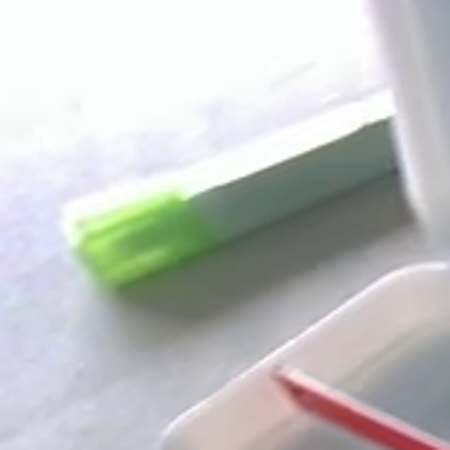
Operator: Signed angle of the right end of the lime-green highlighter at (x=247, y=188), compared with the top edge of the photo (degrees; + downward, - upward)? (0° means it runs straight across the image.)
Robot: -22
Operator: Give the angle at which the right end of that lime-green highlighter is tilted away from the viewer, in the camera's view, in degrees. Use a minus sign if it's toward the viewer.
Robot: 4
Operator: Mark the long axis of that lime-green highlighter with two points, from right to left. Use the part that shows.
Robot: (x=404, y=124) and (x=79, y=257)
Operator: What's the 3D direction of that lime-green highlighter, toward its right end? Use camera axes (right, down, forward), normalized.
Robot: x=0.89, y=-0.46, z=0.05
